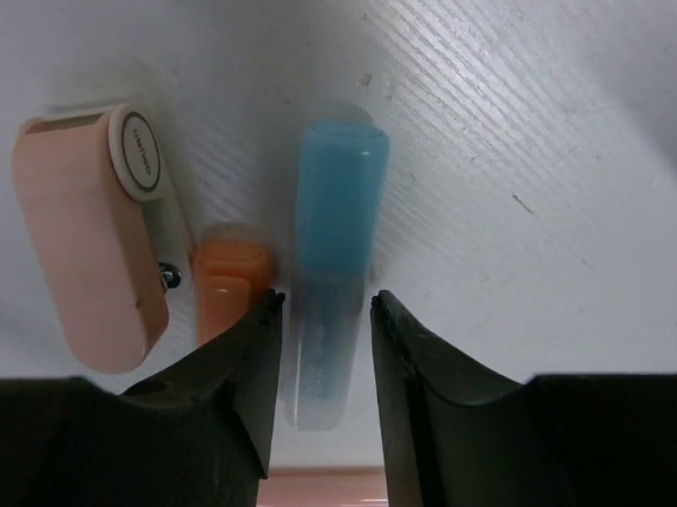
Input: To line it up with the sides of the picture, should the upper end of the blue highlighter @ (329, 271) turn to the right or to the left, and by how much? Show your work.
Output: Ends: upper (347, 120); lower (309, 431)
Result: Turn it left by 7°
